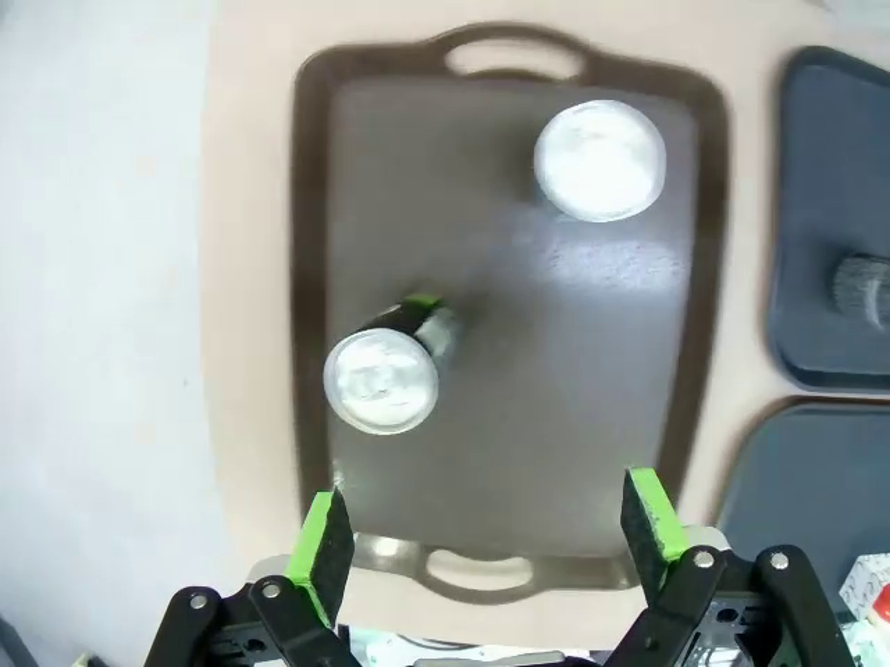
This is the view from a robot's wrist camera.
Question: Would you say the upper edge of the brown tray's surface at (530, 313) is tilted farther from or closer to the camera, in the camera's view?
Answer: closer to the camera

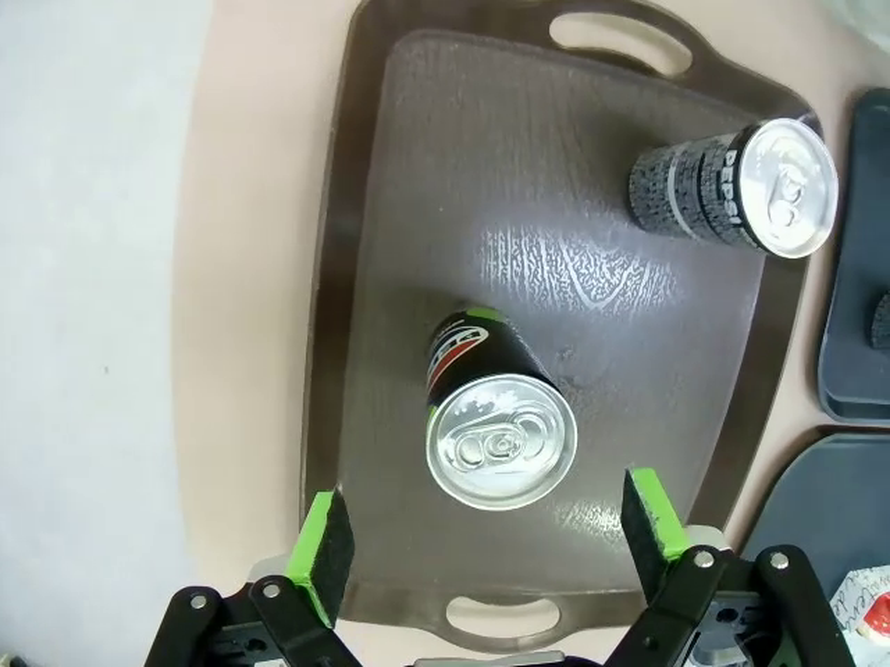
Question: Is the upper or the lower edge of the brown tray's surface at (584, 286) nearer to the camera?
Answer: the upper edge

